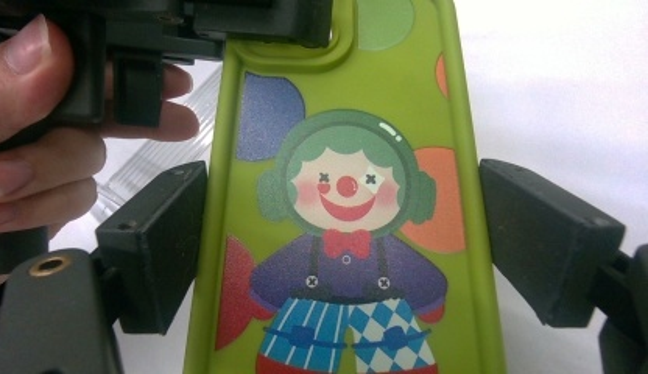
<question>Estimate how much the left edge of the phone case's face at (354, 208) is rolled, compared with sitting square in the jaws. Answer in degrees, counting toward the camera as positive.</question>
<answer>-3</answer>
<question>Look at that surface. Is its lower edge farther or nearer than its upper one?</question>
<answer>Nearer</answer>
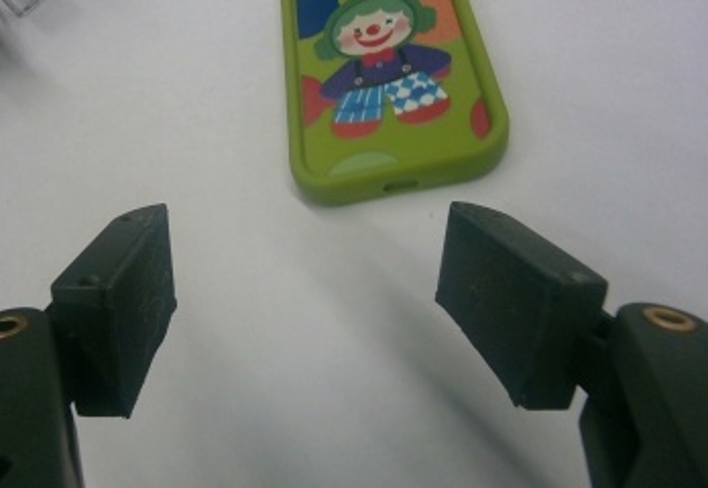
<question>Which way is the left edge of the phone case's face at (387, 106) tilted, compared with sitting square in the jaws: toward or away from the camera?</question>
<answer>Away</answer>
